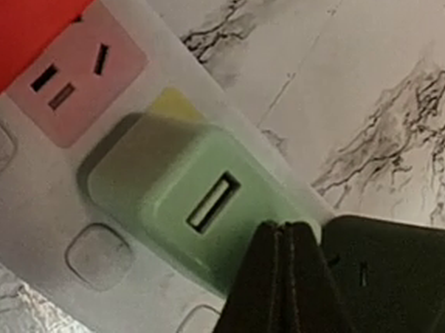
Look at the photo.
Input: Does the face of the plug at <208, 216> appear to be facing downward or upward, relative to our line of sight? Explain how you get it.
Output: Normal (right, down, forward): [0.46, 0.14, -0.87]
Result: downward
